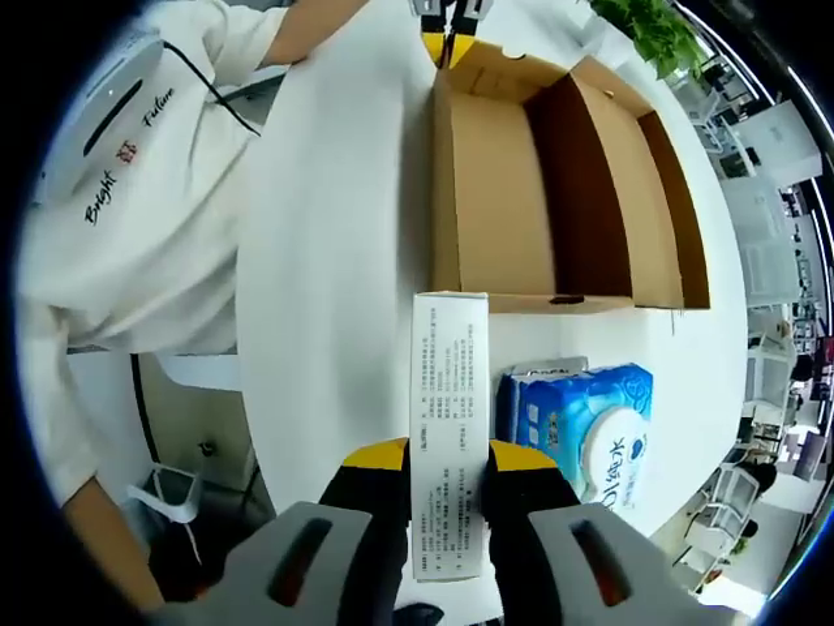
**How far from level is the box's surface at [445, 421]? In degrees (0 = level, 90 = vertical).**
12 degrees

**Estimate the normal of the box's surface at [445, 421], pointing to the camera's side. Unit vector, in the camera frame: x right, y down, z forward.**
x=0.00, y=-0.24, z=-0.97

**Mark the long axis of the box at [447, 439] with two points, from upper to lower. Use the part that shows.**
[449, 294] and [443, 581]

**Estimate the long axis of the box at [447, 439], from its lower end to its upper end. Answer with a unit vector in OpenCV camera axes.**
x=0.04, y=-0.97, z=0.24

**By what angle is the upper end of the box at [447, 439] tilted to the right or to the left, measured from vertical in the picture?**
1 degree right

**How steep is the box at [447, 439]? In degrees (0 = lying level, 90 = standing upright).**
9 degrees

